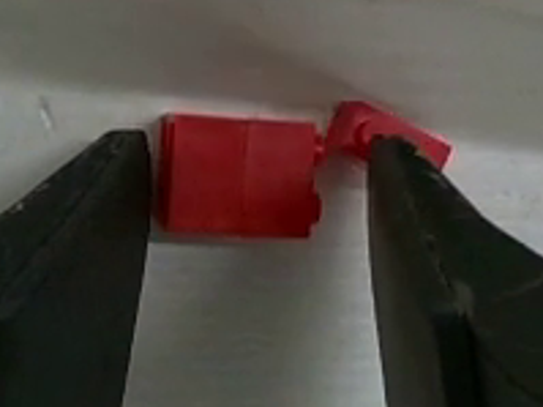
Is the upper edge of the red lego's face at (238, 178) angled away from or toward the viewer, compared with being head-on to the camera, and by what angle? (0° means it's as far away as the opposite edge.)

Toward by 5°

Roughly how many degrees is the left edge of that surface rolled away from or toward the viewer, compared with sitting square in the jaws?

Toward by 16°

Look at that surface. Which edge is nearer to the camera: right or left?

Left

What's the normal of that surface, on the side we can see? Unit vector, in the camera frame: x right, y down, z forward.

[0.23, 0.10, -0.97]

